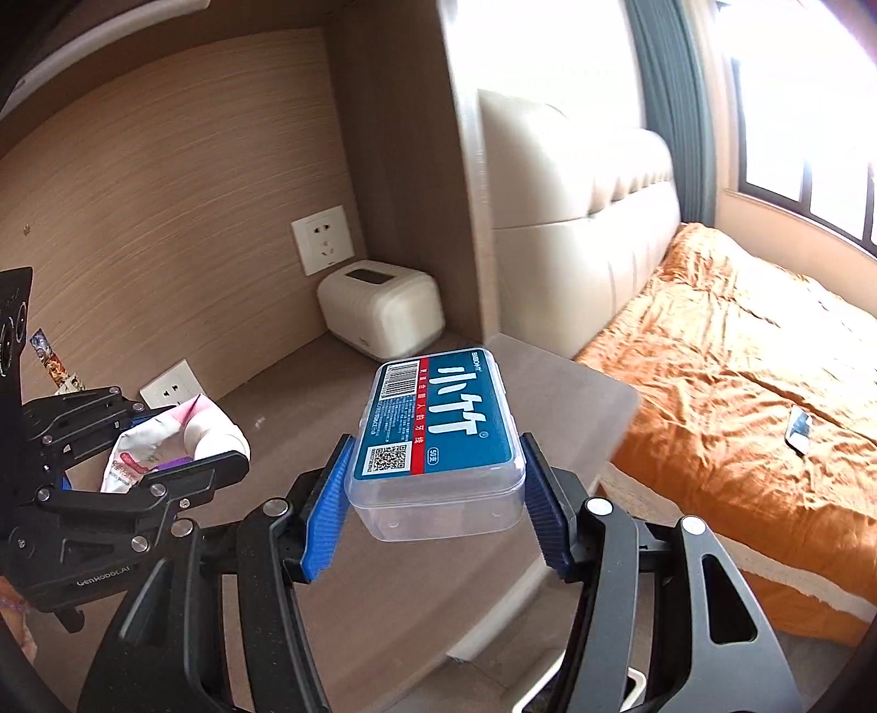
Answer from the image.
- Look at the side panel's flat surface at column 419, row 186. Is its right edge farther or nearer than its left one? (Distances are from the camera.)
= nearer
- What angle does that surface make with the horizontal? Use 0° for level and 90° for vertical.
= 89°
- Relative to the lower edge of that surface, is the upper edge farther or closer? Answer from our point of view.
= closer
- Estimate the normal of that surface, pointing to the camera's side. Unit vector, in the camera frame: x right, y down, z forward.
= x=-0.70, y=0.49, z=-0.52
